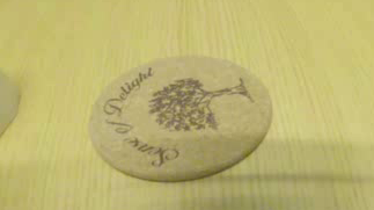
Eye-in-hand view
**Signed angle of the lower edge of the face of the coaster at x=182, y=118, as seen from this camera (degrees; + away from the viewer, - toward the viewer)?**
-40

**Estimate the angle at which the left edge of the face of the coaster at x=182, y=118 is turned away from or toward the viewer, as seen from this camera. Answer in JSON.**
{"direction": "away", "degrees": 7}

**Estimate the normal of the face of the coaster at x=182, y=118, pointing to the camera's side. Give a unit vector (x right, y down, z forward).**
[-0.08, -0.68, -0.73]

